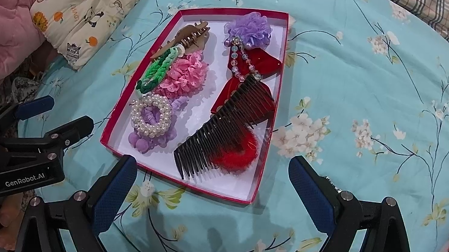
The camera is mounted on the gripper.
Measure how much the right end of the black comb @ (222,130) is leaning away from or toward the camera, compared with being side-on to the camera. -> 15° toward the camera
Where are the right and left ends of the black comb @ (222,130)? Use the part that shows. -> (266,86) and (177,173)
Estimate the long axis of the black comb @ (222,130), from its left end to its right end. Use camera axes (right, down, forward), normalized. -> x=0.69, y=-0.69, z=-0.21
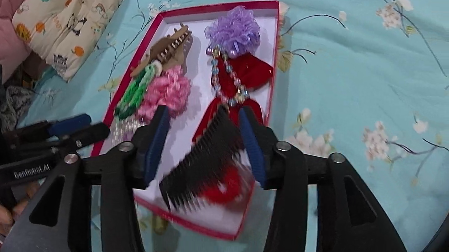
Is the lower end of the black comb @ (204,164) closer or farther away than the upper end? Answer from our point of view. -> farther away
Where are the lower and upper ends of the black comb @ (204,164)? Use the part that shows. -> (165,206) and (240,118)
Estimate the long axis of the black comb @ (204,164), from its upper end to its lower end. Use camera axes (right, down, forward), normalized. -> x=-0.55, y=0.76, z=0.34
